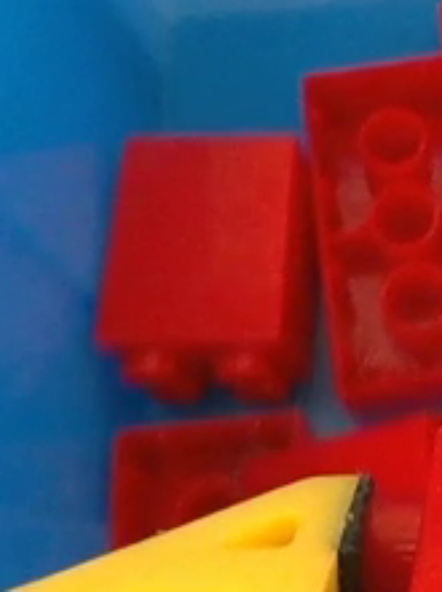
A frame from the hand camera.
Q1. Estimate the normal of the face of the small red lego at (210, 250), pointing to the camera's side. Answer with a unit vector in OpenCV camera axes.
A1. (-0.28, -0.30, -0.91)

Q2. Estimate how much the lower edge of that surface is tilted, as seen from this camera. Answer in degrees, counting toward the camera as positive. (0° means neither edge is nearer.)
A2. 21

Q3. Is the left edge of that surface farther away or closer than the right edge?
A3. farther away

